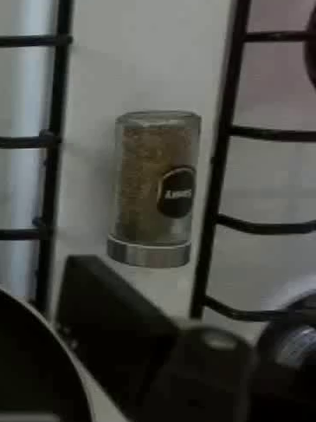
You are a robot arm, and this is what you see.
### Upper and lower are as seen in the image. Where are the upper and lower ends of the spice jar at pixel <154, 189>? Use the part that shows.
<160, 110> and <148, 268>

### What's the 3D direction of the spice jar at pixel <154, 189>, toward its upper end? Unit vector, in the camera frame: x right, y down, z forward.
[0.06, -0.98, -0.20]

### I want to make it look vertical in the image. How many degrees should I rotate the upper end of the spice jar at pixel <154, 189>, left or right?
turn it left by 4 deg

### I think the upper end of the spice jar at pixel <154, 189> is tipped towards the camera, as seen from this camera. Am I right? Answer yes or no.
yes

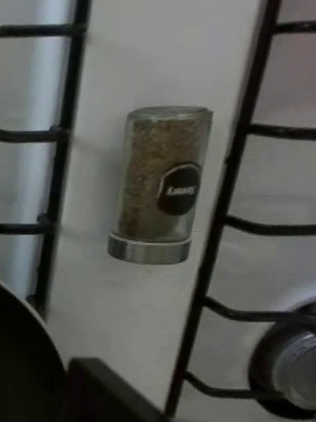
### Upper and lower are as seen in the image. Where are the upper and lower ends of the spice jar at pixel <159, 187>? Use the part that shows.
<172, 106> and <146, 264>

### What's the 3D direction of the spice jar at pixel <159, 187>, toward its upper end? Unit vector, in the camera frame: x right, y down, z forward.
[0.11, -0.98, -0.19]

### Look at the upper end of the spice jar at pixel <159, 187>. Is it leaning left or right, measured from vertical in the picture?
right

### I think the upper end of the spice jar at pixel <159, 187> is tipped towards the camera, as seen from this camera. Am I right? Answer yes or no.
yes

